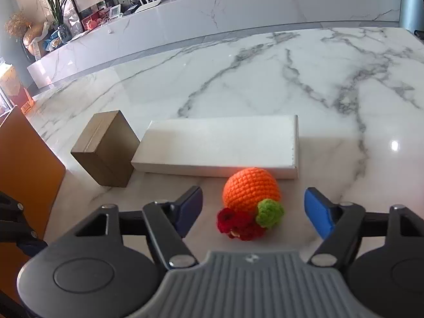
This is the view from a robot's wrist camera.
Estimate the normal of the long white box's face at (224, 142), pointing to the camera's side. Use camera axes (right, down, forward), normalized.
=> (-0.30, -0.60, -0.74)
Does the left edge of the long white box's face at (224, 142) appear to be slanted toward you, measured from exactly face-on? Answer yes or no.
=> no
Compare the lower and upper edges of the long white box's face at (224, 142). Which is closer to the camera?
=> lower
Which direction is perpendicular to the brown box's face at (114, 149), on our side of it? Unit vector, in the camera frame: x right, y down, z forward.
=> (0.93, -0.04, -0.37)
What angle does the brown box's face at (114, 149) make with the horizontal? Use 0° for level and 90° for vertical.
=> 88 degrees
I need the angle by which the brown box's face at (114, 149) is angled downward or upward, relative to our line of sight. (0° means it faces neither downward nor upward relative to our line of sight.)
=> 3 degrees up
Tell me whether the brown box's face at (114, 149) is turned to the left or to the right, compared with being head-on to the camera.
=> right
